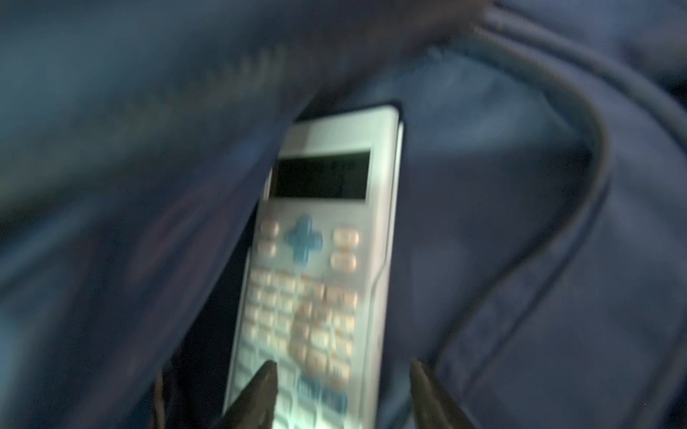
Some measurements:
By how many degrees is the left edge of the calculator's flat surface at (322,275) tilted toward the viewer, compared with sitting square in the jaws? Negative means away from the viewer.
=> -29
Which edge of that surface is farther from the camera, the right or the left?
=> left
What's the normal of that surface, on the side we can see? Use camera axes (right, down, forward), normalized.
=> (-0.46, -0.12, -0.88)
